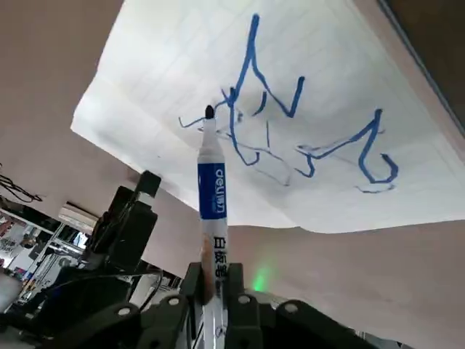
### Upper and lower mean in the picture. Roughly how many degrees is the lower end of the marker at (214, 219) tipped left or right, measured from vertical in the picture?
3 degrees right

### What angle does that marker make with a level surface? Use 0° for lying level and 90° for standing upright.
52 degrees

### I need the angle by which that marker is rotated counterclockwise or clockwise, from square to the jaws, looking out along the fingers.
2 degrees counterclockwise

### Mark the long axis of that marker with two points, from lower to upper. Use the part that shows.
(220, 348) and (209, 105)

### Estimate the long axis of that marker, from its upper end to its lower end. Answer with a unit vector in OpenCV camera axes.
[0.04, 1.00, 0.05]

